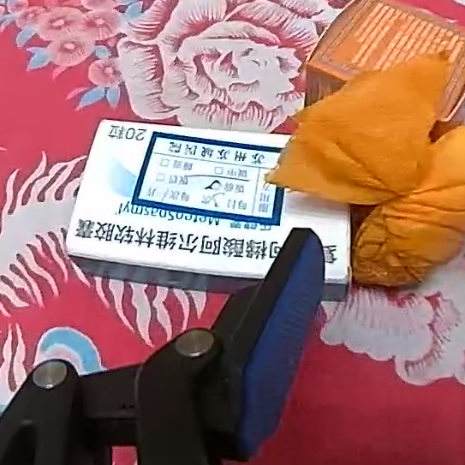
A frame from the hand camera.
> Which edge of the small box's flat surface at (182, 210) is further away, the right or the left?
the left edge
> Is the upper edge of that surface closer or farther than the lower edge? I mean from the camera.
farther
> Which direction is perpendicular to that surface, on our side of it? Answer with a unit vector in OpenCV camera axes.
[-0.12, -0.39, -0.91]
